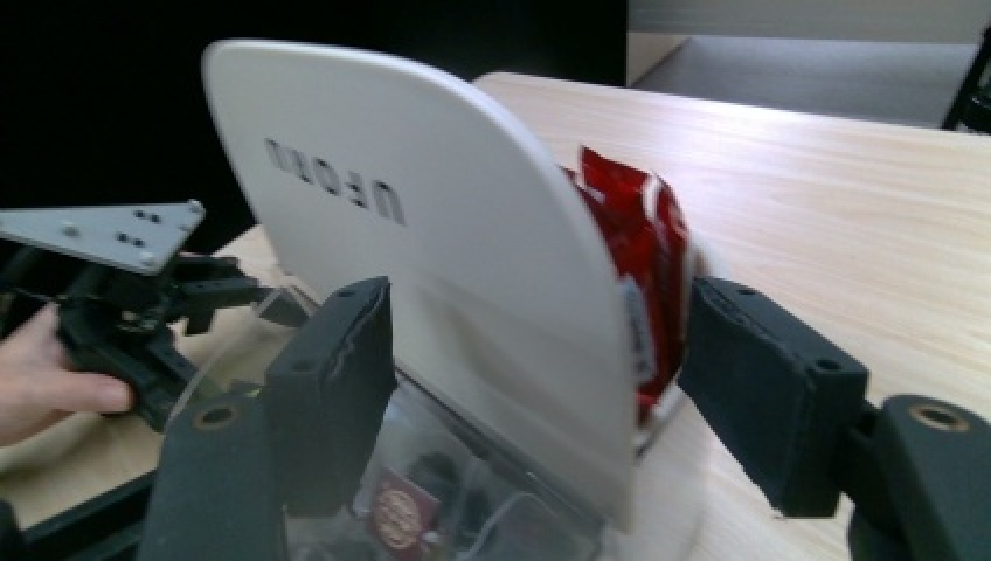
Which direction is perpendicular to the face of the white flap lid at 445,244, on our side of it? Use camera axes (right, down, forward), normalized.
x=-0.68, y=0.49, z=-0.54
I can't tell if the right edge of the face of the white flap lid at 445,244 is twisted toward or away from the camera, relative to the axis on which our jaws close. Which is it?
toward
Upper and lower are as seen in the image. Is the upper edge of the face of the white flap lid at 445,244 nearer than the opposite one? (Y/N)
Y
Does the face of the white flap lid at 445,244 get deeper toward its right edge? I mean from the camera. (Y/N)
N
